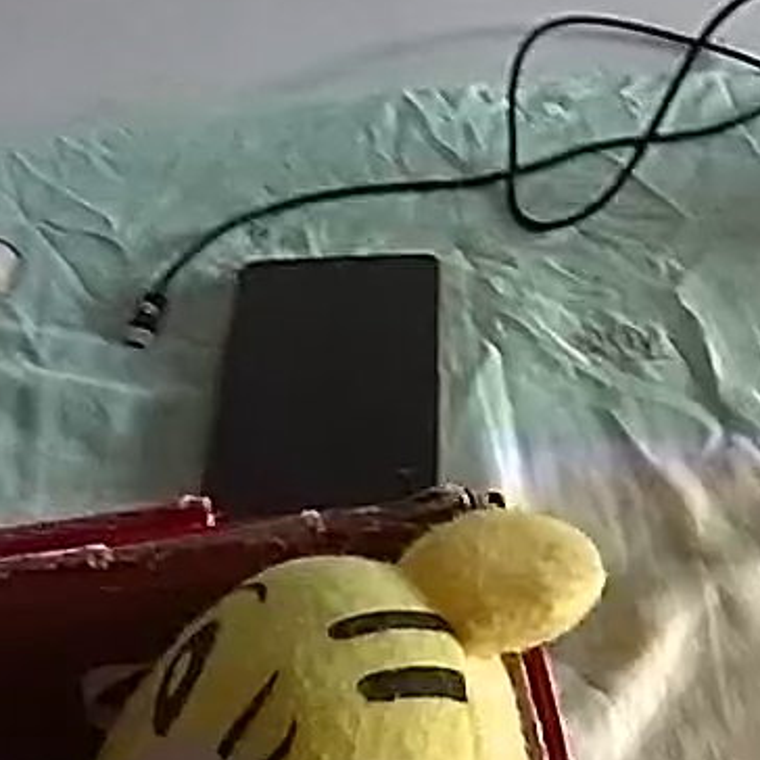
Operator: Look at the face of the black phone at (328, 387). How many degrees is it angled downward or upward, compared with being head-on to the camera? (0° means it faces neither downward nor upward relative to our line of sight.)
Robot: 52 deg up
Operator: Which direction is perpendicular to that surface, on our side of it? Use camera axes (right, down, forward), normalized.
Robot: [-0.07, -0.79, -0.62]
